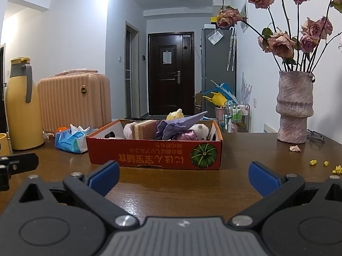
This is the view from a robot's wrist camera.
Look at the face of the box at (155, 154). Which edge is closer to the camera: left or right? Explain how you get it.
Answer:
Normal (right, down, forward): [-0.13, 0.27, -0.95]
Result: right
